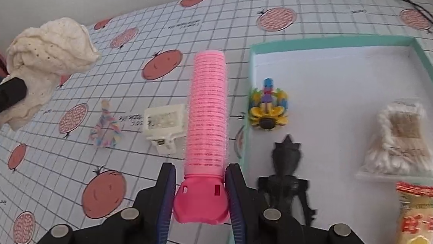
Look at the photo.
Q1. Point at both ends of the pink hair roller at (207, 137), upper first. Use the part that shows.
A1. (210, 50) and (202, 224)

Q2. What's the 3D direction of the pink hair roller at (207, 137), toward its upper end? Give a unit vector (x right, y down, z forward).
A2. x=0.03, y=-0.94, z=0.35

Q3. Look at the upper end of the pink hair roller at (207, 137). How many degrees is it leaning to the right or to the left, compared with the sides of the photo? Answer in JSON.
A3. {"direction": "right", "degrees": 3}

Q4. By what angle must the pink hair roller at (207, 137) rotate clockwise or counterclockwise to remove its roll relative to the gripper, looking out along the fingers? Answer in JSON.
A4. {"turn": "CCW", "degrees": 4}

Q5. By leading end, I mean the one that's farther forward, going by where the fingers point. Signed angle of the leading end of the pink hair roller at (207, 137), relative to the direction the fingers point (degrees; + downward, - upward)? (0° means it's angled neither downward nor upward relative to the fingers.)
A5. -51

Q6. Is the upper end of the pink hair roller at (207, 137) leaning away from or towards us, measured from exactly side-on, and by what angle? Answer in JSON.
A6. {"direction": "away", "degrees": 19}

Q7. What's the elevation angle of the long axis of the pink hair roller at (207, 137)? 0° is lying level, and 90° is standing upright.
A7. 13 degrees

